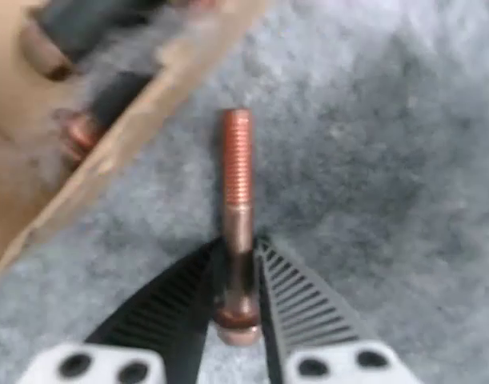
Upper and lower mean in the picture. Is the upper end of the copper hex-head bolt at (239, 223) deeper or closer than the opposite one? closer
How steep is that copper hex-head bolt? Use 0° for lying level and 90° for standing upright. 8 degrees
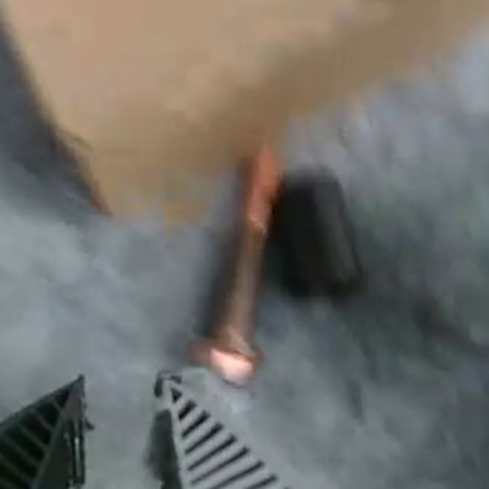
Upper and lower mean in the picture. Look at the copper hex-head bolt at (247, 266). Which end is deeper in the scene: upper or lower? upper
